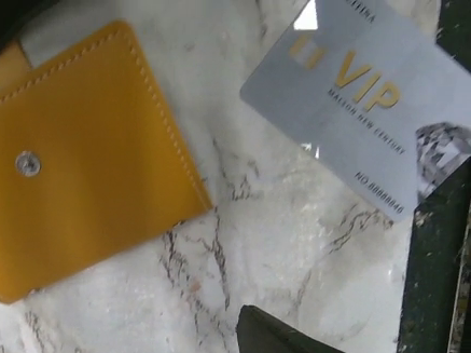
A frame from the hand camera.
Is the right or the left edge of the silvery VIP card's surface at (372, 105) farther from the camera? right
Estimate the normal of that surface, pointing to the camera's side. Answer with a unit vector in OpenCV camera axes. [0.09, 0.13, -0.99]
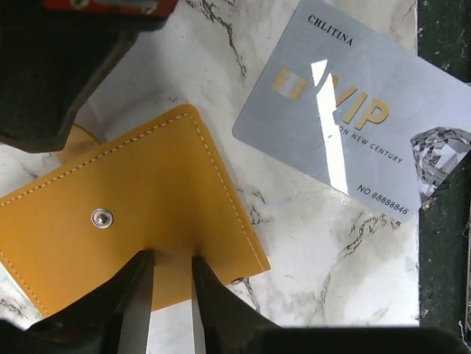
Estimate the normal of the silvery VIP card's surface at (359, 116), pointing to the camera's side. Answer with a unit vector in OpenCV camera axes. [0.05, 0.32, -0.95]
